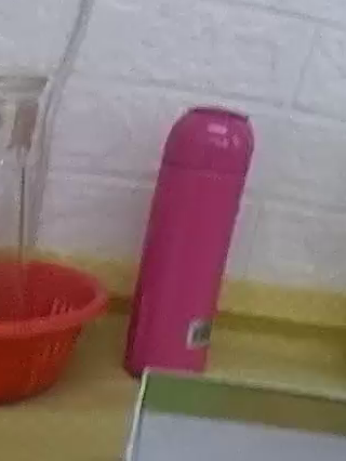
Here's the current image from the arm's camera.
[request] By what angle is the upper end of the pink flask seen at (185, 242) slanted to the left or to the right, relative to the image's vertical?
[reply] 12° right
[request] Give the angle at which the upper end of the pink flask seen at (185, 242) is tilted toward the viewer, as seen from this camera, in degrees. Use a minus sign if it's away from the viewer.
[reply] 9
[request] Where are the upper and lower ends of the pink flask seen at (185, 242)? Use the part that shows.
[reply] (218, 108) and (161, 378)
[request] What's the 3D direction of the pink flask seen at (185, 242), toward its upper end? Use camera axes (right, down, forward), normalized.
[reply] (0.16, -0.98, -0.14)
